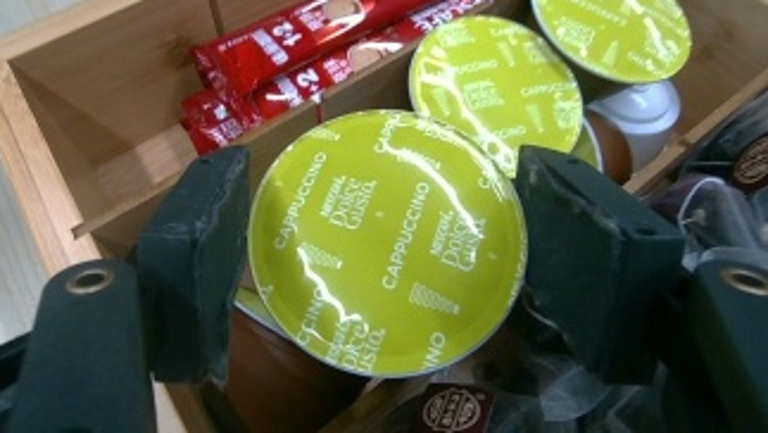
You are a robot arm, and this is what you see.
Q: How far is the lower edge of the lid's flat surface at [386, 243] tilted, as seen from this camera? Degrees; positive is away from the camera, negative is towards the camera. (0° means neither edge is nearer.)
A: -9
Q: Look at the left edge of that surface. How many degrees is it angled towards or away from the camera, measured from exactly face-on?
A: 0 degrees.
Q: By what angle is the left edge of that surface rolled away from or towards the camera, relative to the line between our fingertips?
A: 6 degrees away.
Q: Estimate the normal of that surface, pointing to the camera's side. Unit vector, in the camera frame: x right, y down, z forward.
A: (-0.01, -0.21, -0.98)
